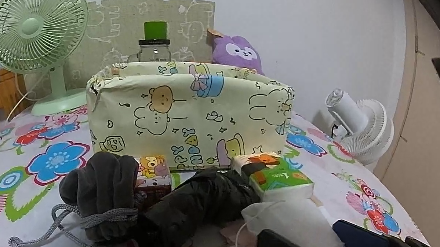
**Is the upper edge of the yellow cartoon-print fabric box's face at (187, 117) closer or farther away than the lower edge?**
closer

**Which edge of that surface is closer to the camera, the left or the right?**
left

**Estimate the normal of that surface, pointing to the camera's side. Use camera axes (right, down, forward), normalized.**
[0.34, 0.37, -0.86]

